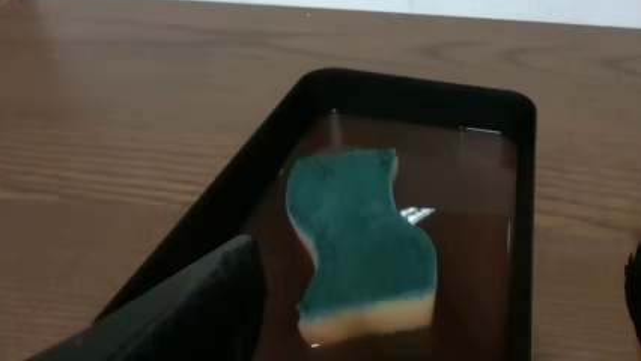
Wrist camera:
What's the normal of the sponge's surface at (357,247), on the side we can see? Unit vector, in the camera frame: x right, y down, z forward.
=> (-0.12, -0.73, -0.67)
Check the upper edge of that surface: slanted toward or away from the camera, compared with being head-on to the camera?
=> Away.
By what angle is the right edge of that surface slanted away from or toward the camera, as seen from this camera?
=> Toward by 6°.
